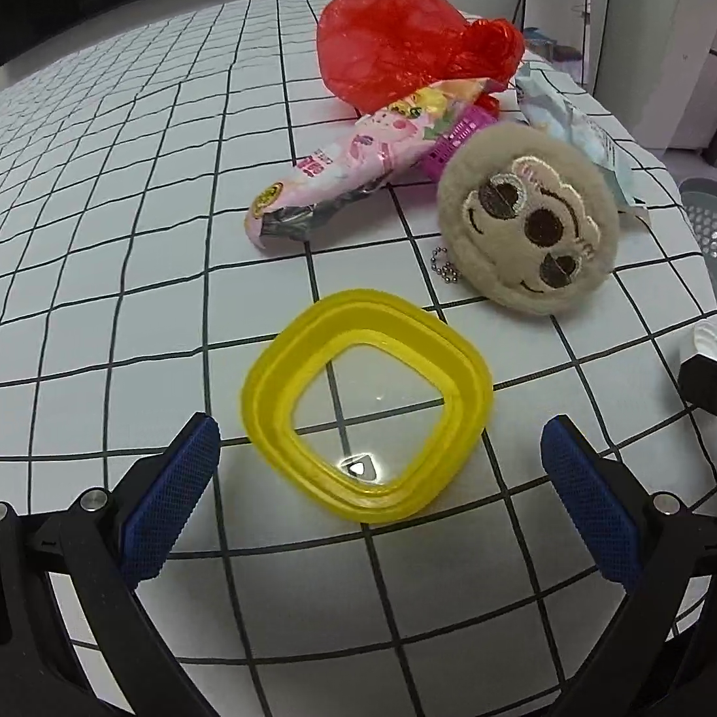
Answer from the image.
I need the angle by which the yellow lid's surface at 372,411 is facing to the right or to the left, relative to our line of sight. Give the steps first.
Normal (right, down, forward): x=-0.04, y=-0.44, z=-0.90
Result: left by 1°

